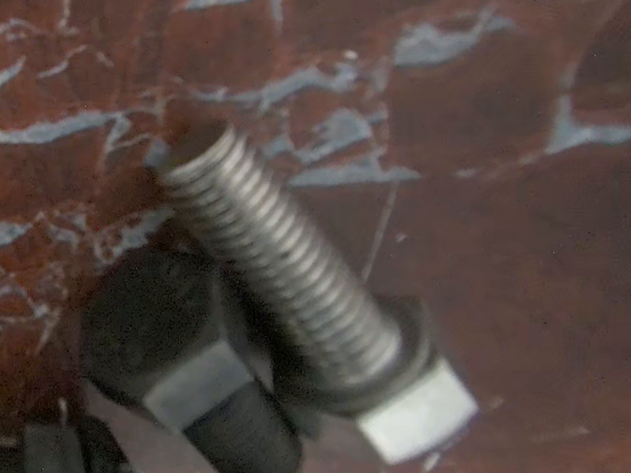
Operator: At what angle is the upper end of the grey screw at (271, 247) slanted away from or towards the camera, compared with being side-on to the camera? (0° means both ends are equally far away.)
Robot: Towards by 29 deg.
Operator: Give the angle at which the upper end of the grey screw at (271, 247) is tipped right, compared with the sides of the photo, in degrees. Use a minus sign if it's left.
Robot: -39
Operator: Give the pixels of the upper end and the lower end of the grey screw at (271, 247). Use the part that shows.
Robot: (184, 140) and (378, 381)
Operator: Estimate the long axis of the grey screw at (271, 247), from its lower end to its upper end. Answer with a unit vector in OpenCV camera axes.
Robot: [-0.50, -0.72, -0.48]
